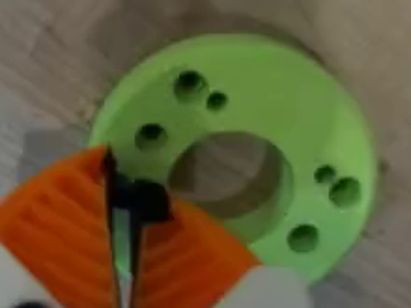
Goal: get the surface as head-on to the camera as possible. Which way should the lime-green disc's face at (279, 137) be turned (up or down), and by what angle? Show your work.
Normal (right, down, forward): x=0.12, y=0.40, z=-0.91
Result: turn it 23° up

